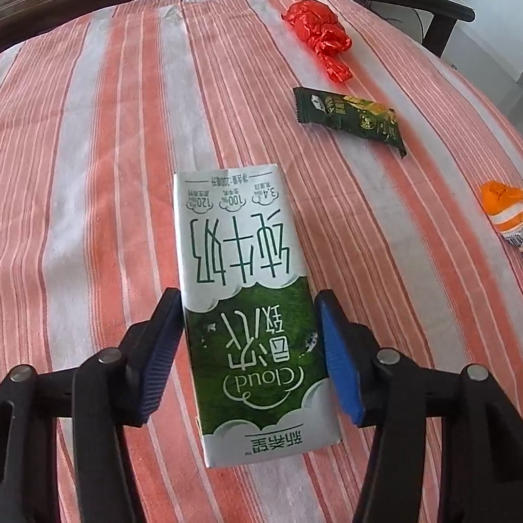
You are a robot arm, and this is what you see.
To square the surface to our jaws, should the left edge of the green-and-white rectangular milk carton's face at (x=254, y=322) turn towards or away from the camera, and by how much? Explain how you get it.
Normal (right, down, forward): (0.10, -0.30, -0.95)
Line between the fingertips: (1.00, 0.00, 0.06)
Result: Turn it 3° away from the camera.
